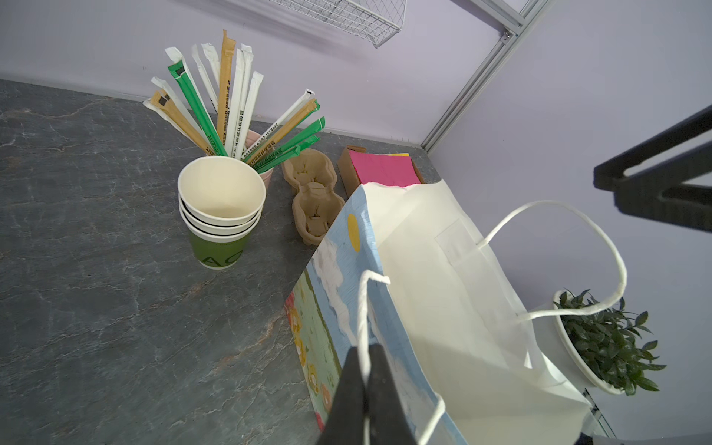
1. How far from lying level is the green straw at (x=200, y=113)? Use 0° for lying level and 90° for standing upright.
66 degrees
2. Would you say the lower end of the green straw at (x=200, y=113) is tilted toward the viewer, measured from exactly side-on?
No
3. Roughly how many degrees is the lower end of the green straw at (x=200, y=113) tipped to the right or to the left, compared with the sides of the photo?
27 degrees right
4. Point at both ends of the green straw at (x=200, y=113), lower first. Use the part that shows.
(x=223, y=156) and (x=174, y=62)
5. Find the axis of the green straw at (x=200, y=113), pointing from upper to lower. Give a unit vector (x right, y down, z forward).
(-0.03, 0.53, 0.84)
